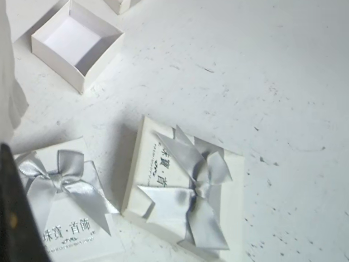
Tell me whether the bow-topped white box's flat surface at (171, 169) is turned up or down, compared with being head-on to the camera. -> up
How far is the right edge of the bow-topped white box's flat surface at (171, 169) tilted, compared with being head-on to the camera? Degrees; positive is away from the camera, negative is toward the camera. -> 12
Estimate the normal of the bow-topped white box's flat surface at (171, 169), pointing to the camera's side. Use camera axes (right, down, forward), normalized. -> (0.20, -0.37, -0.91)
